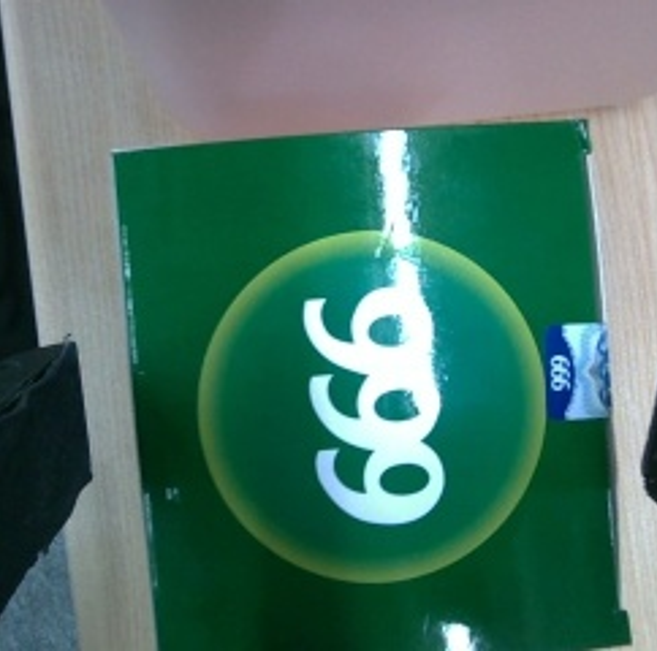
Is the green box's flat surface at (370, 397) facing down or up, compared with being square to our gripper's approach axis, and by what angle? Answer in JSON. {"direction": "up", "degrees": 18}
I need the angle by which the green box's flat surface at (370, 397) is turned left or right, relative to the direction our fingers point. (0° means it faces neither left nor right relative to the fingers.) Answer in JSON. {"direction": "right", "degrees": 2}
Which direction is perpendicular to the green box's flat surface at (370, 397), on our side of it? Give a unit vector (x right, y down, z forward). x=0.07, y=-0.01, z=-1.00
